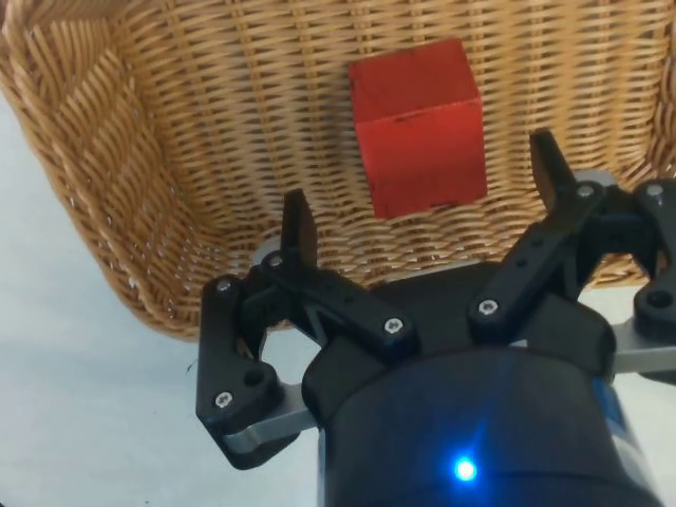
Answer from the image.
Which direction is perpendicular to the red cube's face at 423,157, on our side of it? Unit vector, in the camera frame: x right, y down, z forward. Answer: (0.04, 0.67, -0.74)
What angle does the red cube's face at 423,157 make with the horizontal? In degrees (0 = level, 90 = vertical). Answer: 3°
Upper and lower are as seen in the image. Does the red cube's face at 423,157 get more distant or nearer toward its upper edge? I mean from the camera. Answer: nearer
